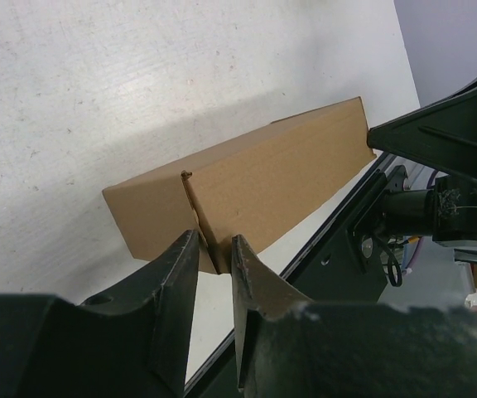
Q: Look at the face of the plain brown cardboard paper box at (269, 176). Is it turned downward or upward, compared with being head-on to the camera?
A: Up.
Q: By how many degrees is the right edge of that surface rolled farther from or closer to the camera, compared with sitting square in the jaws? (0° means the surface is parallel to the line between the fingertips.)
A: Farther by 42°.
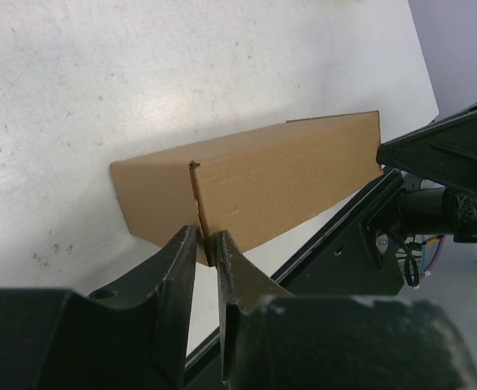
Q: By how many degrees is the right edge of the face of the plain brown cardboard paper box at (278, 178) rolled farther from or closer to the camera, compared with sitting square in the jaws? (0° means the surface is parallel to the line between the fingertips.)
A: Farther by 40°.
